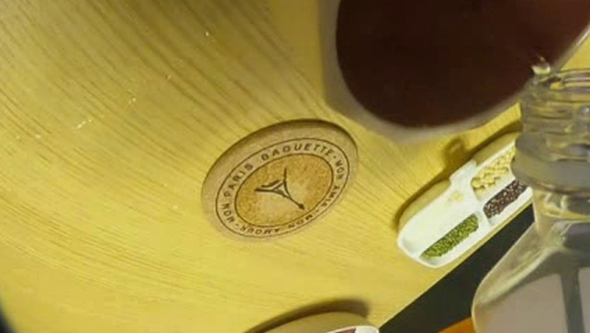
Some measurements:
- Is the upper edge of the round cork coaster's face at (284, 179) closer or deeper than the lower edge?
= closer
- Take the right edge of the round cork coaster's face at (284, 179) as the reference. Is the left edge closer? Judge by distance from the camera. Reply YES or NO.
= YES
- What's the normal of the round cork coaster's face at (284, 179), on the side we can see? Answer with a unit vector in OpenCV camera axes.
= (0.45, 0.64, -0.63)
